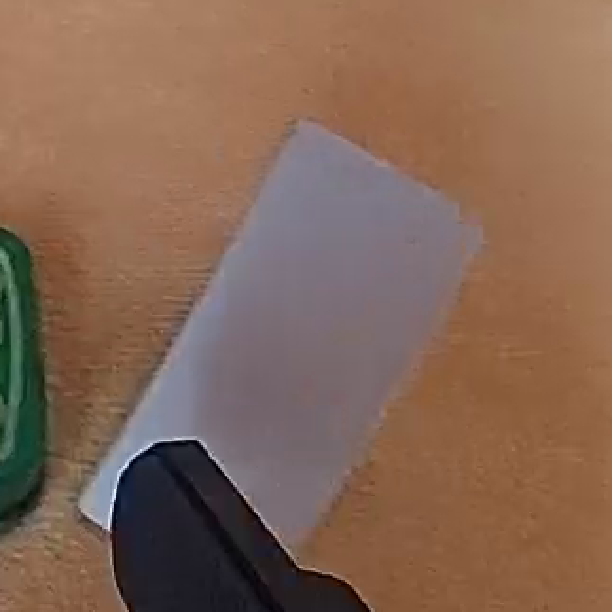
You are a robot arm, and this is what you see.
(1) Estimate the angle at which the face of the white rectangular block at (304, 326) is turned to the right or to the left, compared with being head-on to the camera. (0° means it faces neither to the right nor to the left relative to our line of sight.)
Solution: Left by 3°
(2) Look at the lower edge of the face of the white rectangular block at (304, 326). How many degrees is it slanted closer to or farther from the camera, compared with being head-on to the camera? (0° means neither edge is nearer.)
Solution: Farther by 3°
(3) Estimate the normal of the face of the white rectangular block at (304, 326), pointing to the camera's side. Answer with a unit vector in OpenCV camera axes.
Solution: (-0.05, 0.04, -1.00)
